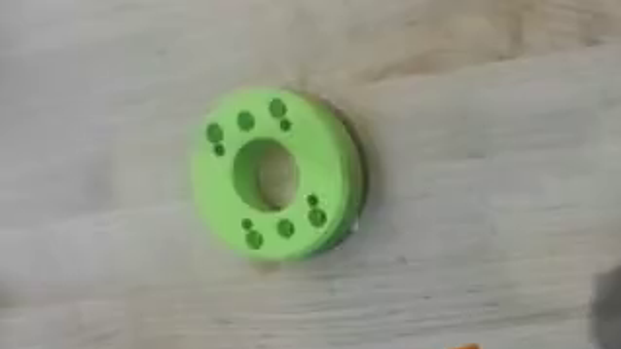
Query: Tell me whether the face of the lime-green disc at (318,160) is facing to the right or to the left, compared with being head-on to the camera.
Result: Left.
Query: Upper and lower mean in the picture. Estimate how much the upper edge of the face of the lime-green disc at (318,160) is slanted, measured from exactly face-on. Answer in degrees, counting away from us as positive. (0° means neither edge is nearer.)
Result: 4
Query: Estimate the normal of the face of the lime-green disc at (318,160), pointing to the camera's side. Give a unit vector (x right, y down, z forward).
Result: x=-0.52, y=-0.04, z=-0.85
